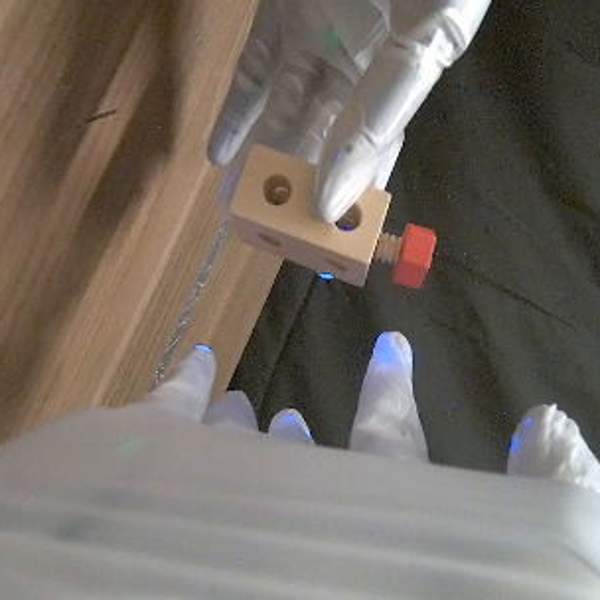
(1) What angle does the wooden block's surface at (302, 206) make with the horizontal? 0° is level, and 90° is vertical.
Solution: 89 degrees
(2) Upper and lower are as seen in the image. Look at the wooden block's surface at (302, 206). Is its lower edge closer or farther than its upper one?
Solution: Closer
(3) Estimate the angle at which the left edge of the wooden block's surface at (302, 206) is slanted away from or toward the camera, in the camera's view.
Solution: 4 degrees away
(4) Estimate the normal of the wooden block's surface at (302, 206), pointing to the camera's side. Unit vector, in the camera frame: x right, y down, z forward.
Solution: (-0.08, -0.27, -0.96)
